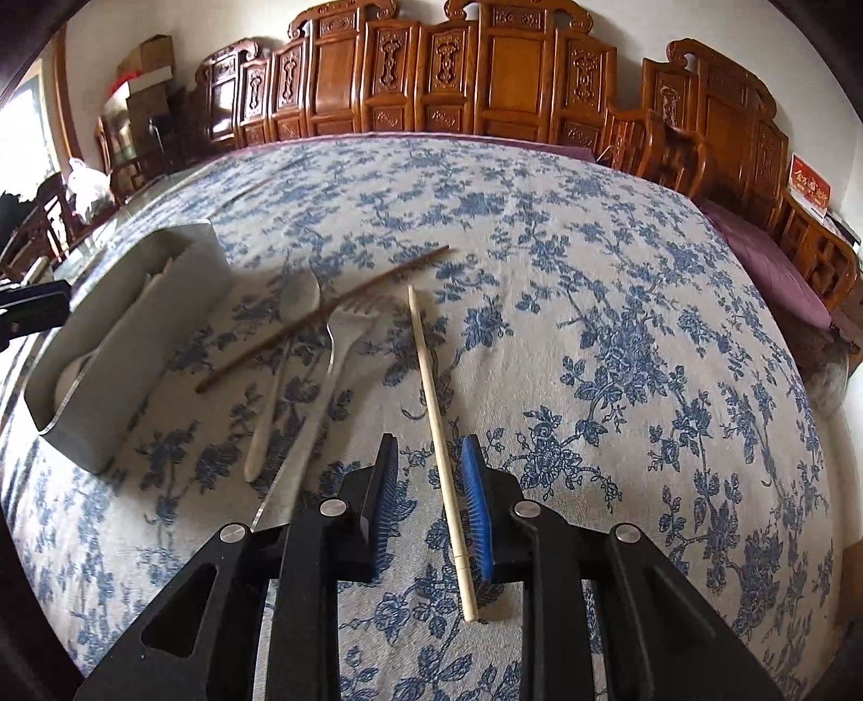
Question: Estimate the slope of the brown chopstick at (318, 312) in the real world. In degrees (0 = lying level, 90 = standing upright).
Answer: 0°

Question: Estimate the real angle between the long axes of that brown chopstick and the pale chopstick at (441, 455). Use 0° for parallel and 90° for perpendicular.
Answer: 58°

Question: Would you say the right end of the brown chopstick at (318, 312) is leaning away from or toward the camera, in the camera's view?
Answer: away from the camera

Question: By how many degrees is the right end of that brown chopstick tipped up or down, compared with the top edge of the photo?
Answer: up by 30°

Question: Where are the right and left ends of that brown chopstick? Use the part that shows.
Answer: (448, 245) and (195, 390)

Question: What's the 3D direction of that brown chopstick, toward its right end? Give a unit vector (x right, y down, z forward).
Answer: (0.75, -0.50, 0.43)

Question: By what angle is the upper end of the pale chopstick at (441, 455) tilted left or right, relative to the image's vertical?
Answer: left by 11°

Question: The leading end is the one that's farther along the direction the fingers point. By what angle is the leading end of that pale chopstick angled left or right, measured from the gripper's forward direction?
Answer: left by 11°

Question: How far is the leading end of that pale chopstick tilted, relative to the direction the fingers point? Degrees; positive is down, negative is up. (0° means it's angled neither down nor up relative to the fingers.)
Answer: -36

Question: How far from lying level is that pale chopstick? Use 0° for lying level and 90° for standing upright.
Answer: 0°

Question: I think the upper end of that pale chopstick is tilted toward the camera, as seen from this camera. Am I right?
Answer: no

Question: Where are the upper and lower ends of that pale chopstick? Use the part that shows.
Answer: (410, 285) and (473, 621)

